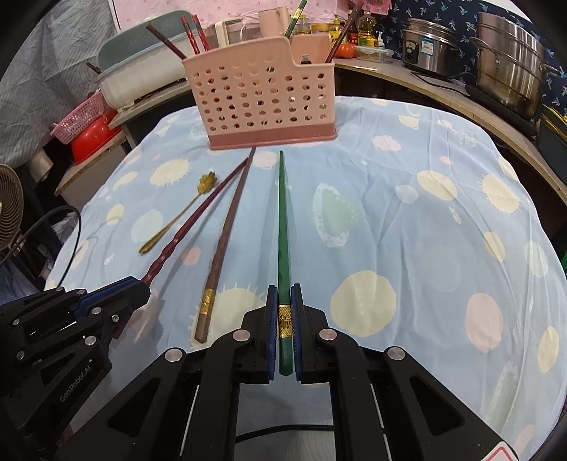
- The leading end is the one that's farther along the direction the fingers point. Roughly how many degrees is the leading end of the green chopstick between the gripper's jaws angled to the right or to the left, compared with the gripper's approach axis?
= 1° left
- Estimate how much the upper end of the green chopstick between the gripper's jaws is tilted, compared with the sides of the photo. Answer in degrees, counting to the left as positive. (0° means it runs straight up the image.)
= 1
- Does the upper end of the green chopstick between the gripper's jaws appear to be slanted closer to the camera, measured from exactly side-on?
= no
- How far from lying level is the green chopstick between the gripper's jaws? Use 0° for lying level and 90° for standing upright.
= 12°
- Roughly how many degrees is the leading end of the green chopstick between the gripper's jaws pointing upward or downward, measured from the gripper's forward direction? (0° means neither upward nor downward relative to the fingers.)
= 27° up
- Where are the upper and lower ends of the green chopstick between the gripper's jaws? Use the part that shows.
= column 281, row 150 and column 286, row 375
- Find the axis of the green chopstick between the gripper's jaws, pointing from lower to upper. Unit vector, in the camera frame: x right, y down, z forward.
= [-0.02, -0.64, 0.77]
